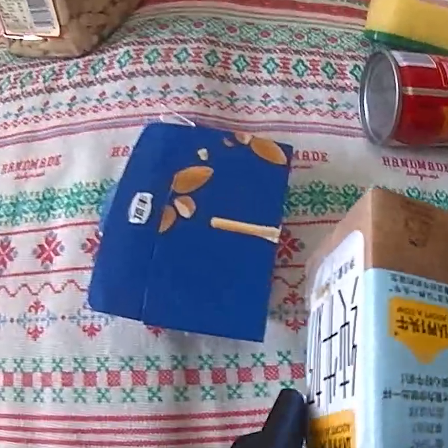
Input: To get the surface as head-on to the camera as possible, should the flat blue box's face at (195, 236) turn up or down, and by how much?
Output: Turn it down by 25 degrees.
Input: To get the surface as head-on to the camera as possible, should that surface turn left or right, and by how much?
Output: Turn it left by 1 degree.
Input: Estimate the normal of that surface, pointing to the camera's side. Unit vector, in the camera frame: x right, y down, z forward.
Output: x=0.08, y=-0.44, z=-0.89
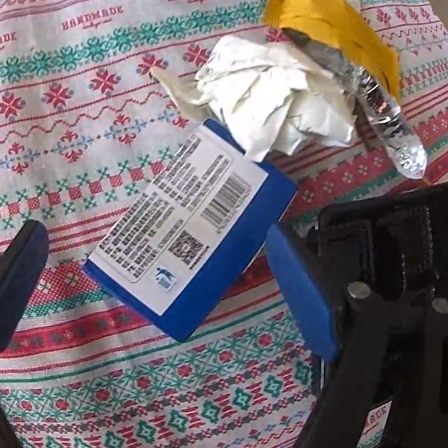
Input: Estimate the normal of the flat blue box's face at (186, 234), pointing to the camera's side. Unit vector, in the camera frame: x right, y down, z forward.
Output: x=0.21, y=-0.07, z=-0.98
